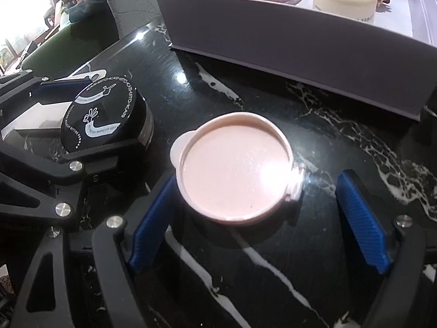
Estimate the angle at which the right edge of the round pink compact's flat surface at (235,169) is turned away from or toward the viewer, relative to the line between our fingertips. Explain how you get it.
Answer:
Normal (right, down, forward): x=-0.24, y=-0.41, z=-0.88
Line between the fingertips: x=0.99, y=0.02, z=-0.16
Result: toward by 6 degrees
